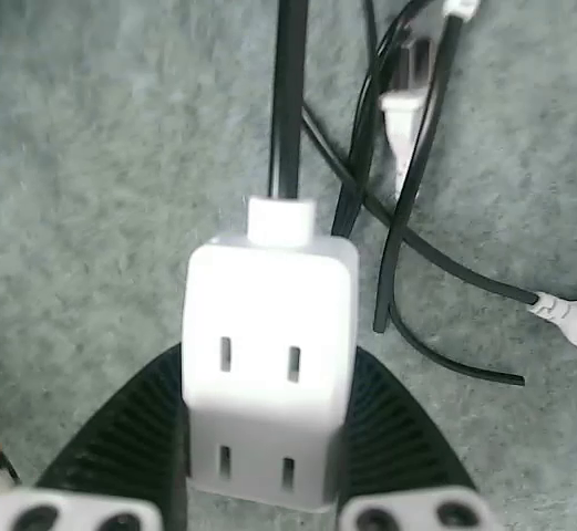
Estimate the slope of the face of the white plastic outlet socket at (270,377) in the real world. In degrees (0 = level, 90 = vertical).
16°
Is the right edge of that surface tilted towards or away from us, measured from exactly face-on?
towards us
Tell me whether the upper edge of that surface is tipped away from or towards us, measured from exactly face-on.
towards us
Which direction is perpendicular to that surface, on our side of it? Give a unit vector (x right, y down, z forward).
(-0.15, 0.20, -0.97)
